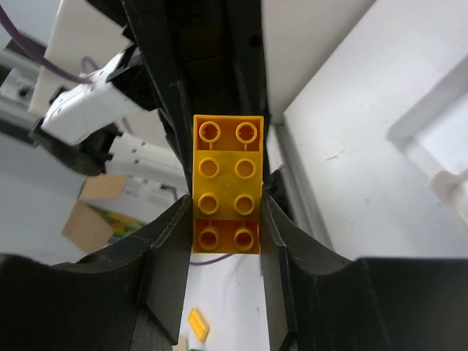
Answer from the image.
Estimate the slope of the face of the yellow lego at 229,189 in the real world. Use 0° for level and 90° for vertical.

67°

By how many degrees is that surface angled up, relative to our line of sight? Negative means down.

-7

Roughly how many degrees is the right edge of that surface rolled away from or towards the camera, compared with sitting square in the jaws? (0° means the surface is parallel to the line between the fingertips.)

towards by 1°

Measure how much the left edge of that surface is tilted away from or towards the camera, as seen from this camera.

away by 3°

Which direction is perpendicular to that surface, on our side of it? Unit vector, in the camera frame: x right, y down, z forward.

[-0.04, 0.08, -1.00]

